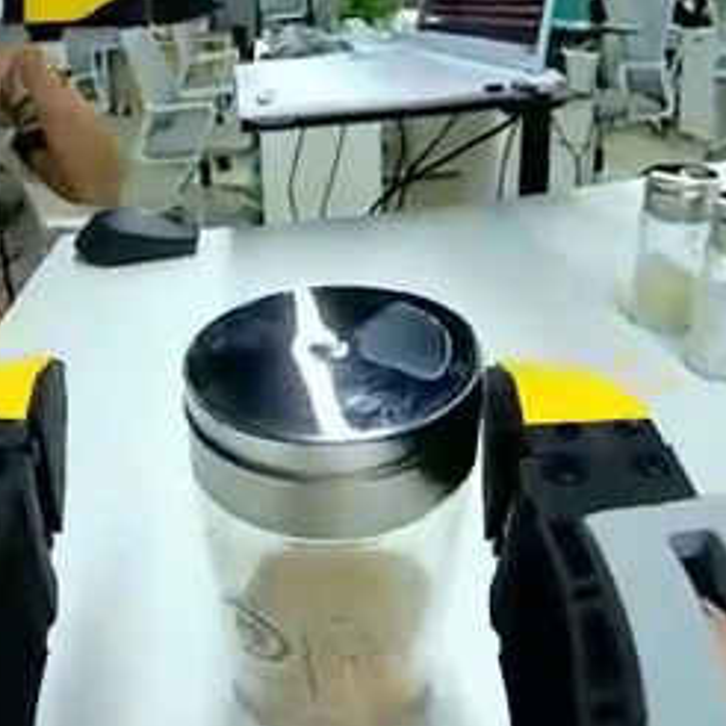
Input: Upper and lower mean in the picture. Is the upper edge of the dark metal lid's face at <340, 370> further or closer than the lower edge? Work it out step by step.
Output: Normal (right, down, forward): x=-0.01, y=-0.81, z=-0.58
Result: Further
